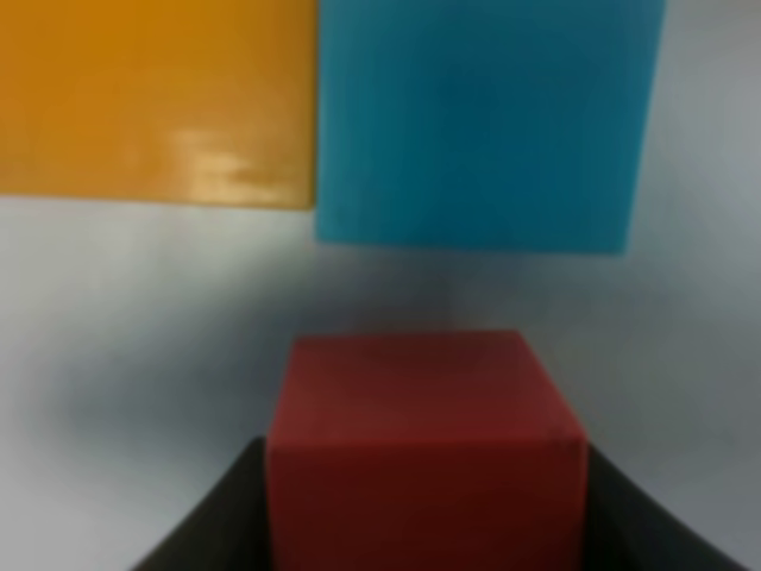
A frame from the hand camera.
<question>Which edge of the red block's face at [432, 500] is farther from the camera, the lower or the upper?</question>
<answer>lower</answer>
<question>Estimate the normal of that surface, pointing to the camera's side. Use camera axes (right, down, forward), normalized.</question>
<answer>[0.05, 0.21, -0.98]</answer>
